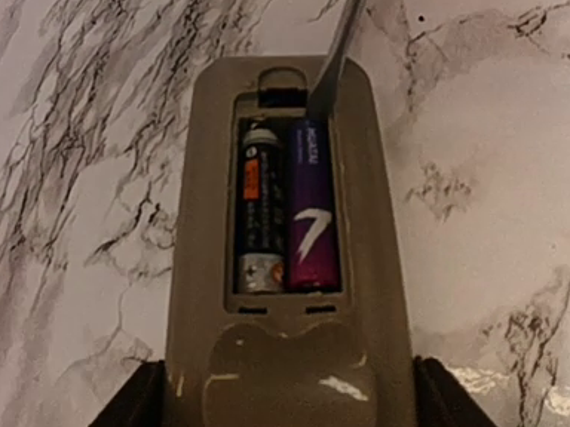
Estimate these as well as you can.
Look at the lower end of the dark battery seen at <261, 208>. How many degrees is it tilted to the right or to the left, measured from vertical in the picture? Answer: 0 degrees
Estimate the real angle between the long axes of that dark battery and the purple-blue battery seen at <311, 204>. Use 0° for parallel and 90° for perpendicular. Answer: 1 degree
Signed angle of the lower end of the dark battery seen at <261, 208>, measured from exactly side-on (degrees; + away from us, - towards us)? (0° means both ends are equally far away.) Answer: -31
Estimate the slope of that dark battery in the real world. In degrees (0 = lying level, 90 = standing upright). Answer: 3 degrees
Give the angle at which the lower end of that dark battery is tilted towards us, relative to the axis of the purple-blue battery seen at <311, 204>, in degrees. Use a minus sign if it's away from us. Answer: 0
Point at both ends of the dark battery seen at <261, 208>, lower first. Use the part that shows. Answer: <261, 293> and <262, 123>
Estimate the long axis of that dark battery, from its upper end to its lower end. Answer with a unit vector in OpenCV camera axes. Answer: [0.02, 0.87, -0.49]
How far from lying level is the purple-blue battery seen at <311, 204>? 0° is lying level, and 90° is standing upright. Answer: 3 degrees
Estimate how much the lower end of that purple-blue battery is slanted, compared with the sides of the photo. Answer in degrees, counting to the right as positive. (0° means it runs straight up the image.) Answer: 2
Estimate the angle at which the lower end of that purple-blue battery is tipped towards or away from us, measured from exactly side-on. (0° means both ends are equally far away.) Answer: towards us by 31 degrees
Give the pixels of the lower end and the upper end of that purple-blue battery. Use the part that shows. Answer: <314, 290> and <307, 119>
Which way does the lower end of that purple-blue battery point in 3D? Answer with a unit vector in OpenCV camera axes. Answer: [0.01, 0.87, -0.49]
